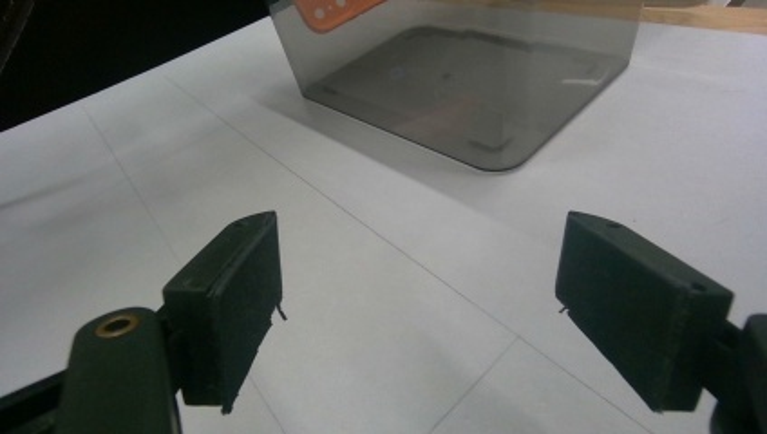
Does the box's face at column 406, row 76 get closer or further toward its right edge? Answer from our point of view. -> Closer.
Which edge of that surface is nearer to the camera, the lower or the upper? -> The upper edge.
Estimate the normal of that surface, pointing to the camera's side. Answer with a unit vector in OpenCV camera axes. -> x=-0.68, y=0.63, z=-0.37
